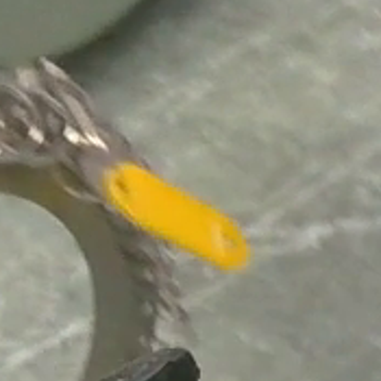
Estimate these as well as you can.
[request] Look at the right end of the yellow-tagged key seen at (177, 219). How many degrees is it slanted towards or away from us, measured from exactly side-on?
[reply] Away by 33°
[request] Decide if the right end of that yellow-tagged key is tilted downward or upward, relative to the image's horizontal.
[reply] Down
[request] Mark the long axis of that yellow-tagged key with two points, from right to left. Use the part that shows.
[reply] (250, 257) and (100, 180)
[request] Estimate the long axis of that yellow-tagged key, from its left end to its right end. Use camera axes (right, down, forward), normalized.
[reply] [0.73, 0.42, 0.54]
